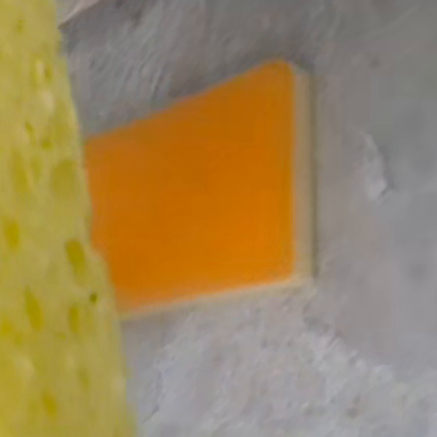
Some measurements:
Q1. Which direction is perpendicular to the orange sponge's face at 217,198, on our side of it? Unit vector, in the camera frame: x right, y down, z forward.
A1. [-0.61, -0.16, -0.77]

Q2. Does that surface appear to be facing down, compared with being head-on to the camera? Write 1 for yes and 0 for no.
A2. 0

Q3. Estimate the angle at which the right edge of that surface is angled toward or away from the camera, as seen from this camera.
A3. 39 degrees toward the camera

